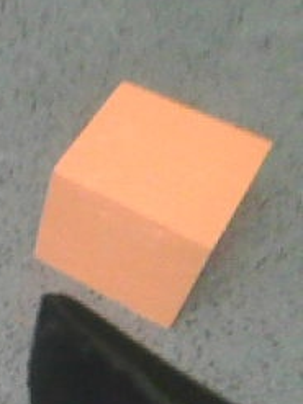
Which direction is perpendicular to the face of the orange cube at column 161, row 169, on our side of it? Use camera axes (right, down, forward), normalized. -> [0.23, -0.61, -0.76]
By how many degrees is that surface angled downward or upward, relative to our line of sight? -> up by 41 deg
